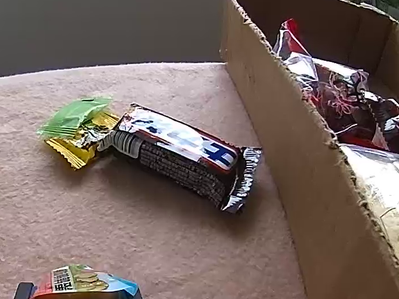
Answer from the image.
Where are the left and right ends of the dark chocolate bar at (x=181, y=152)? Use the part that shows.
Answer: (x=109, y=118) and (x=252, y=188)
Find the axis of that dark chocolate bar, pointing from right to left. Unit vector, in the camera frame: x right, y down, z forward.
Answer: (-0.90, -0.43, 0.09)
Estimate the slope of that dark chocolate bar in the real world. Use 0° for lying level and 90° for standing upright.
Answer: 7°.
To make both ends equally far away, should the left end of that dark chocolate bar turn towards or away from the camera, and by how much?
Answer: Turn it towards the camera by 8°.
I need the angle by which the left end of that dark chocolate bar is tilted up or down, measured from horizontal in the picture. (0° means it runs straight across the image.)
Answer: Up by 26°.
